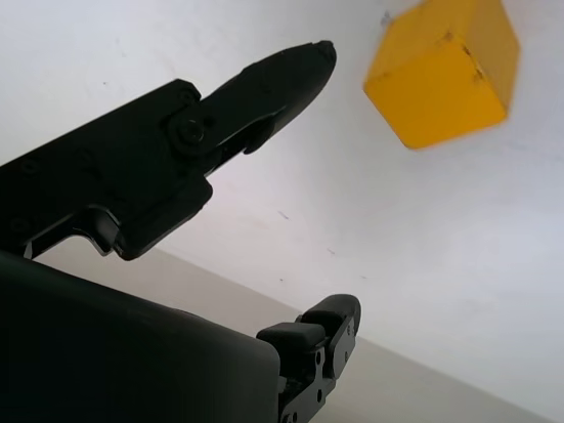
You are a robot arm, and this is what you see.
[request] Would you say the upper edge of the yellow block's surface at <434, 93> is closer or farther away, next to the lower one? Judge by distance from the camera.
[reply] Closer
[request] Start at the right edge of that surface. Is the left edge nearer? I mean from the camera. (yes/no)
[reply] No
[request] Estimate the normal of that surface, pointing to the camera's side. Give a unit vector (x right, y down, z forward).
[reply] [-0.38, 0.78, -0.49]
